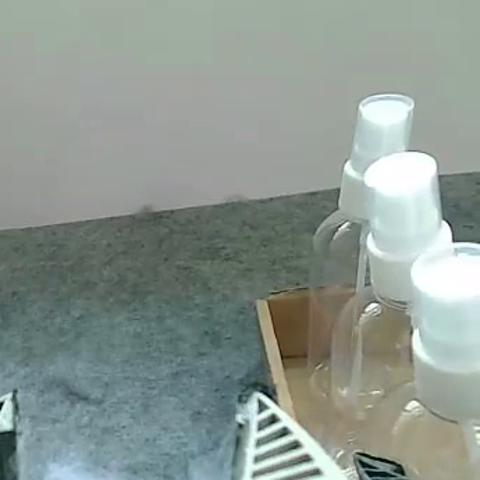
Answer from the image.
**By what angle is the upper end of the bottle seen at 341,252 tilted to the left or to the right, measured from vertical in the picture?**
Right by 14°.

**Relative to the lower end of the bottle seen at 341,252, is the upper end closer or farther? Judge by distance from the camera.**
Closer.

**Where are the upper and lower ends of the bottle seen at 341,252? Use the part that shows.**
380,93 and 305,399

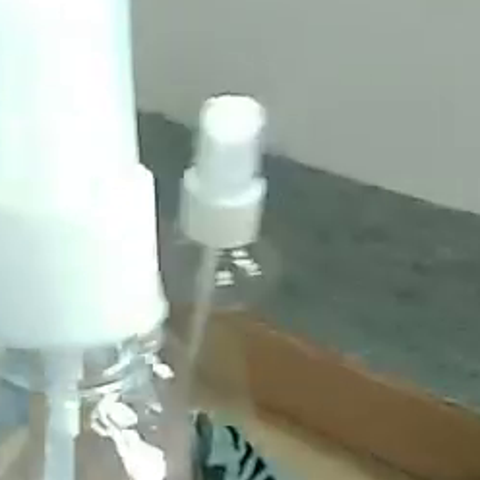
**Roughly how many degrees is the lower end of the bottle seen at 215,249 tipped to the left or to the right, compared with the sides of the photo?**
Left by 7°.

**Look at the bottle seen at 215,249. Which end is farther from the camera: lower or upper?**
Lower.

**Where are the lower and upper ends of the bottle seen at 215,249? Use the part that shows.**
197,400 and 233,96

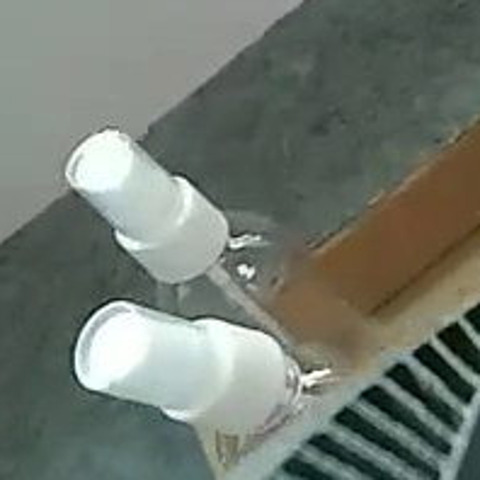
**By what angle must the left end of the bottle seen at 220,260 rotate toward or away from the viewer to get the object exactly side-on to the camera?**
Turn it away from the viewer by 41°.

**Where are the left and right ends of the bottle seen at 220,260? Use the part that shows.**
67,158 and 364,356

